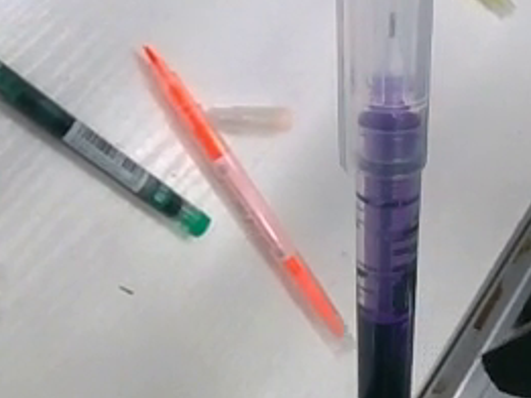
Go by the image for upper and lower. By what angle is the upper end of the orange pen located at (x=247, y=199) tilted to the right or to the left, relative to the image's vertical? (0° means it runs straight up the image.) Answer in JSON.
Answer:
{"direction": "left", "degrees": 34}
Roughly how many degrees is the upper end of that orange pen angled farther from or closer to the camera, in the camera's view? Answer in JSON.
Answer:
{"direction": "closer", "degrees": 18}
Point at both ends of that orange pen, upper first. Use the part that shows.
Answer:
(x=145, y=46) and (x=340, y=338)
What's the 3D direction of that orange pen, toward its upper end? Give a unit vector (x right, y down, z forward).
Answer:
(-0.52, -0.80, -0.30)
